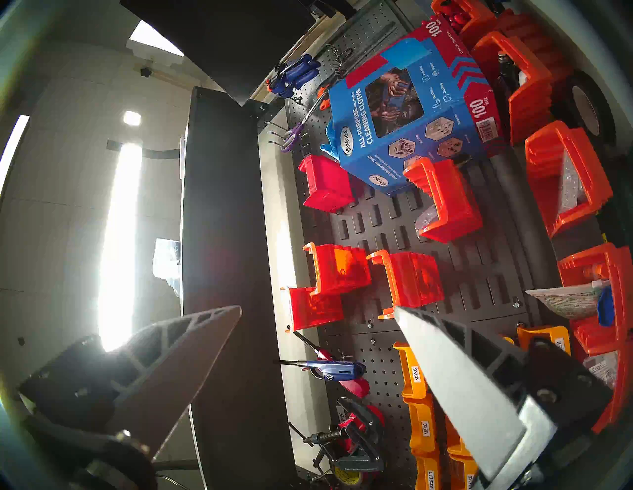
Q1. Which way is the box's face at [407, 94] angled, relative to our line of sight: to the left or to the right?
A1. To the left.

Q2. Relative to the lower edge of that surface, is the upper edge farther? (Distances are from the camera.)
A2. Yes.

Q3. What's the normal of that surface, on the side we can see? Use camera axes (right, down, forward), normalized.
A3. x=-0.67, y=-0.13, z=-0.73

